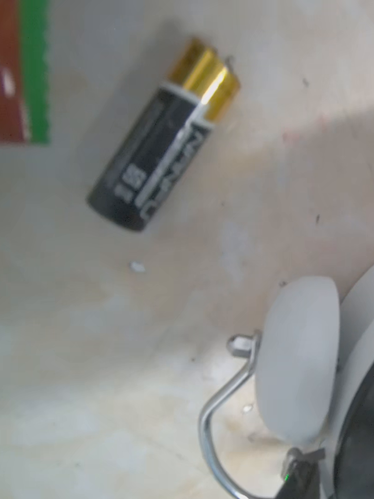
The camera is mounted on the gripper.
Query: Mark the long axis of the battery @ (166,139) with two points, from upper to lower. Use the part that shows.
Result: (222,58) and (109,219)
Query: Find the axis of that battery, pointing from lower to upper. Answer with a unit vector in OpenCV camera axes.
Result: (0.55, -0.79, -0.28)
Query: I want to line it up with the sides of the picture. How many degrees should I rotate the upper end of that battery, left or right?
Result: Turn it 35 deg left
